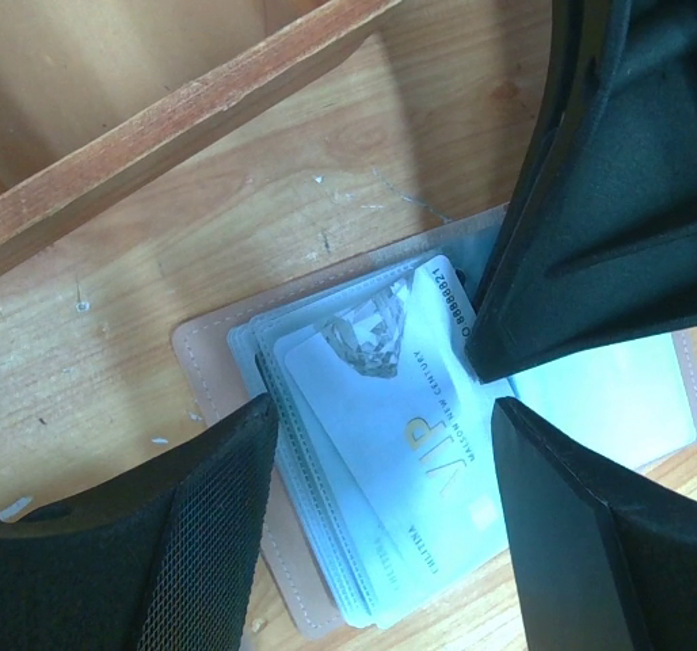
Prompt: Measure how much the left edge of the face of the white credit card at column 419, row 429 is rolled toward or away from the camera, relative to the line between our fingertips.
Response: 23 degrees toward

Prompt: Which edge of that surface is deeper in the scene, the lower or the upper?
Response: lower

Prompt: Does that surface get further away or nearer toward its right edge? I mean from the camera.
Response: further away

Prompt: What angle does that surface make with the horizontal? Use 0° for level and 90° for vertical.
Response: 4 degrees

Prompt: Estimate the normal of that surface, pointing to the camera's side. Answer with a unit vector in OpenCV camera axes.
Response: (0.33, 0.10, -0.94)

